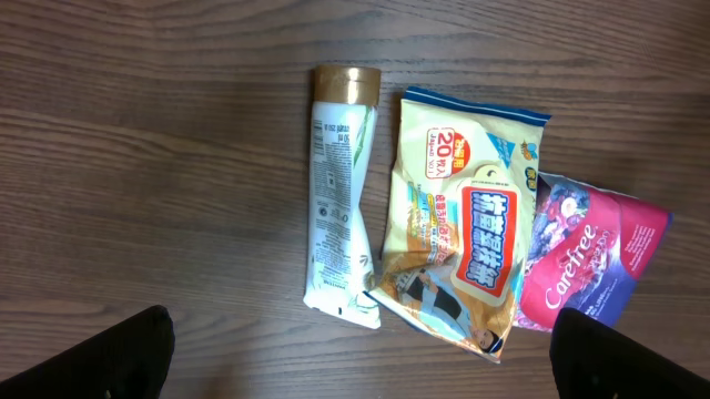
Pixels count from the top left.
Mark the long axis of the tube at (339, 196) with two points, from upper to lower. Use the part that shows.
(343, 66) and (335, 327)

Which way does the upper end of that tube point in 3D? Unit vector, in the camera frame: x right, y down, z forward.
x=0.04, y=-0.94, z=-0.34

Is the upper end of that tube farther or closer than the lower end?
closer

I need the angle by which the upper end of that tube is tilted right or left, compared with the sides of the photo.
2 degrees right

